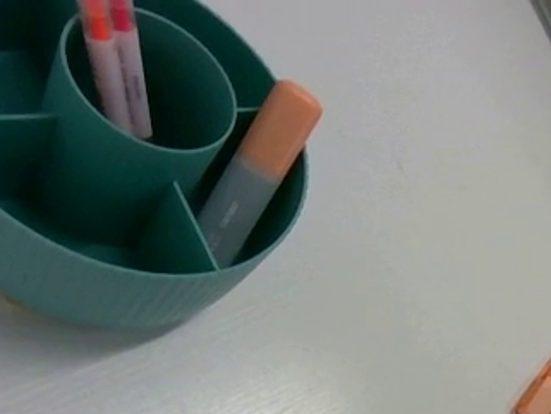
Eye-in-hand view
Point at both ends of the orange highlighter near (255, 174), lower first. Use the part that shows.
(208, 259) and (302, 87)
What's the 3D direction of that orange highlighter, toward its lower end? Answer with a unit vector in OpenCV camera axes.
[-0.49, 0.86, 0.15]
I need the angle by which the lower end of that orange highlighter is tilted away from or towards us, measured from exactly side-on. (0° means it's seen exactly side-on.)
8 degrees away
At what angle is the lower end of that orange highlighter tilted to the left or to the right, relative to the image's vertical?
29 degrees left
